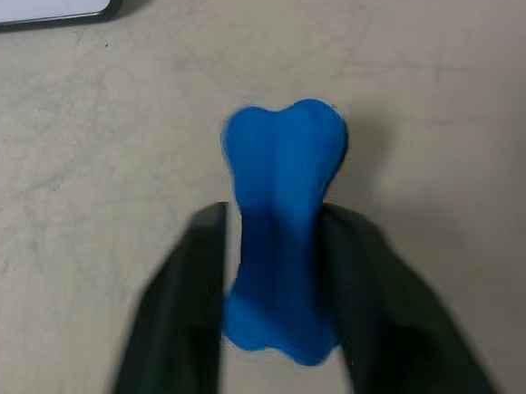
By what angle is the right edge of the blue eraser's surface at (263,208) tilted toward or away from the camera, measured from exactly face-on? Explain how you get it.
Normal (right, down, forward): (-0.25, -0.10, -0.96)
Result: toward by 14°
